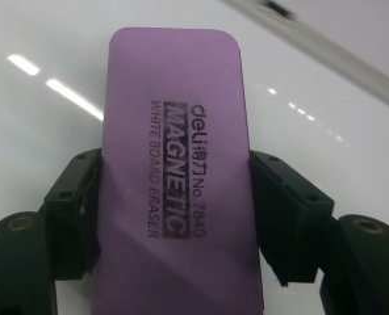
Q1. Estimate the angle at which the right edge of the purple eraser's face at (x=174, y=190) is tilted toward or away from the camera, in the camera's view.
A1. away from the camera by 5°

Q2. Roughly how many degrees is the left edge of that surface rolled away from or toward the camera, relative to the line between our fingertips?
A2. away from the camera by 1°

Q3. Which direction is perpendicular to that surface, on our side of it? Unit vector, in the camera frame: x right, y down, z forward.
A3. x=0.15, y=-0.24, z=-0.96

